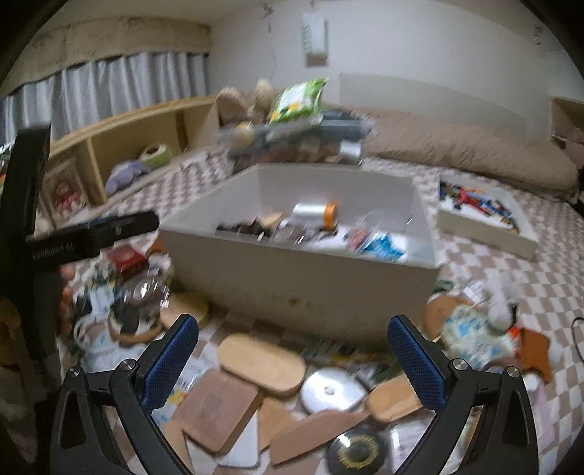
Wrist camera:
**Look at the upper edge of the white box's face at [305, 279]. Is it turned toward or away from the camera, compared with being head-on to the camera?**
Toward

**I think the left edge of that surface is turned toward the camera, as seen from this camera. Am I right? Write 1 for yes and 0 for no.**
0

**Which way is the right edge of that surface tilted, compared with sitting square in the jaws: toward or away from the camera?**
Toward

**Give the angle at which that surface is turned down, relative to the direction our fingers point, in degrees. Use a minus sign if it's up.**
20

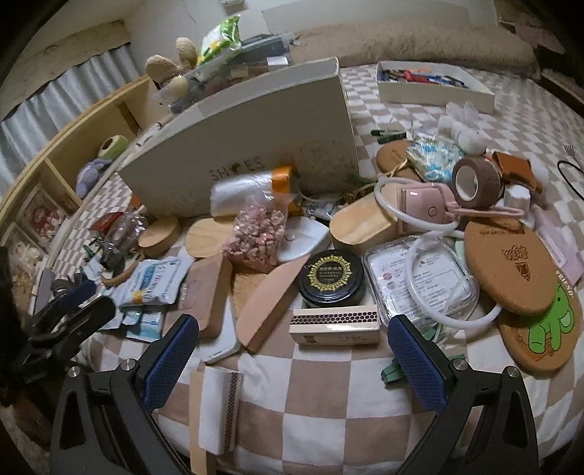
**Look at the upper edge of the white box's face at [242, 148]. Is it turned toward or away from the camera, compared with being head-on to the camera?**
Toward

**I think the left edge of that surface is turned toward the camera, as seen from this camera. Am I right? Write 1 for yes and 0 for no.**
0

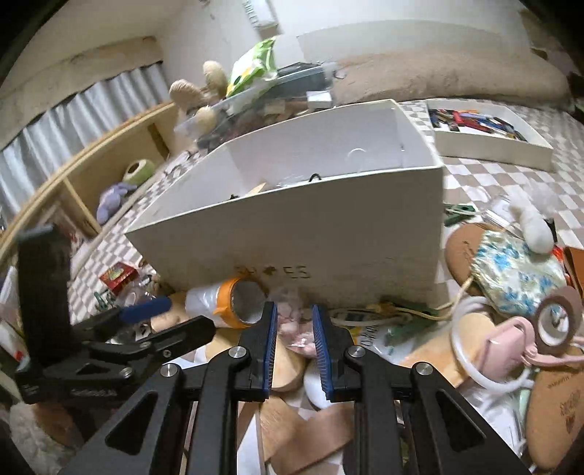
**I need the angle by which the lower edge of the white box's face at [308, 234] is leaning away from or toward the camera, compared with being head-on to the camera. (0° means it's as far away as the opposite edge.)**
Away by 41 degrees

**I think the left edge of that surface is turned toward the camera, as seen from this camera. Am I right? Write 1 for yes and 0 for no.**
0

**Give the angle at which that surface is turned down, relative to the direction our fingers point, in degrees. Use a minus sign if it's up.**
31

